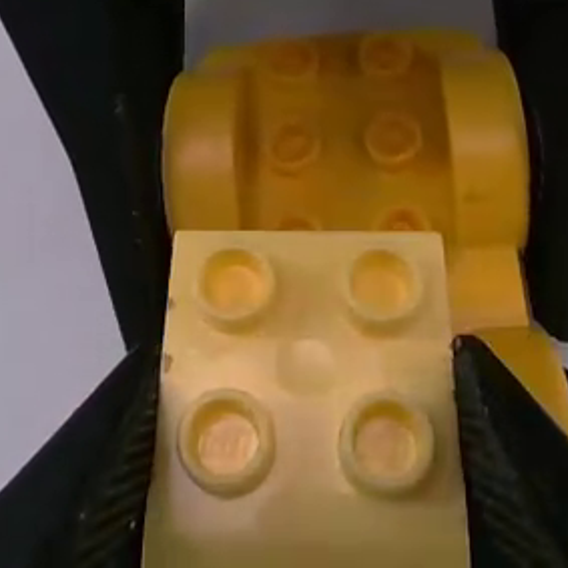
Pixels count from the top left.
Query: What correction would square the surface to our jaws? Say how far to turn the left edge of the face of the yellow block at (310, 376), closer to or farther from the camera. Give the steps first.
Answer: Normal (right, down, forward): (-0.03, -0.33, -0.94)
Line between the fingertips: (1.00, -0.01, -0.03)
Result: 0 degrees
